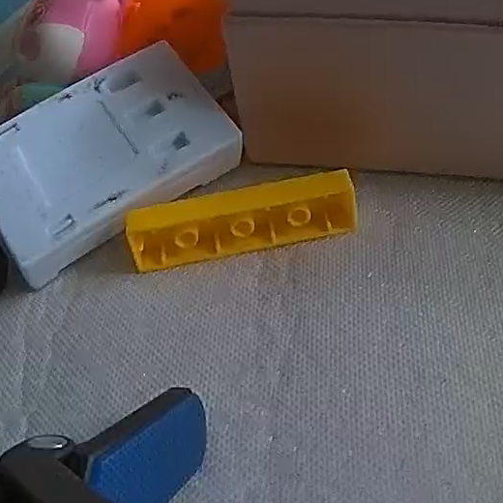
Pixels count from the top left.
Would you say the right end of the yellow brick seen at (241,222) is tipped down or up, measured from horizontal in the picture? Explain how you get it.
Ends: right (356,196); left (127,249)
Result: Up
